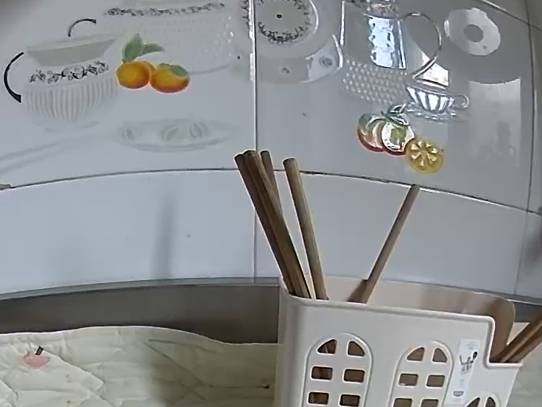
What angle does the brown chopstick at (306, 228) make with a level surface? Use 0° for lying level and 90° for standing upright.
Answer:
61 deg
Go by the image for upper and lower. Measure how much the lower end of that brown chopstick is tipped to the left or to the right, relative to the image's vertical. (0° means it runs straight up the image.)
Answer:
13 deg right
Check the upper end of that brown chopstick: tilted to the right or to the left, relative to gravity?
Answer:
left
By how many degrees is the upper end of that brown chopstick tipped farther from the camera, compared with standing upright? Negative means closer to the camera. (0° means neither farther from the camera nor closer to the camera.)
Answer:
-26
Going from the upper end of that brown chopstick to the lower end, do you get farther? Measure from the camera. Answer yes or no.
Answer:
yes
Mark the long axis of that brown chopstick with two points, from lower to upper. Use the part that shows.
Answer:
(321, 299) and (289, 158)
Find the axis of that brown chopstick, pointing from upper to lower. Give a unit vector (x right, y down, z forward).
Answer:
(0.22, 0.85, 0.48)
